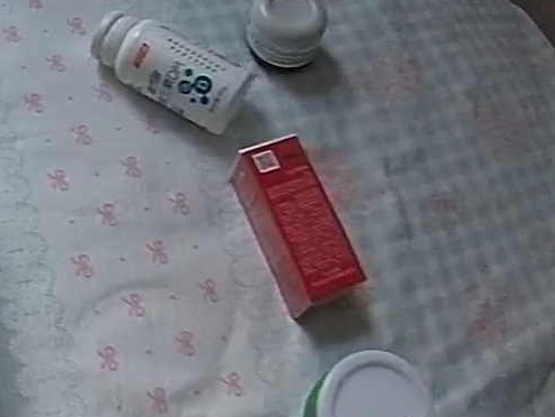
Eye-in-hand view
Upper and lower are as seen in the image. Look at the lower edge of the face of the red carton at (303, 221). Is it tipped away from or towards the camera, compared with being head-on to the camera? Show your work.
Normal (right, down, forward): [0.24, -0.39, -0.89]
Result: Towards
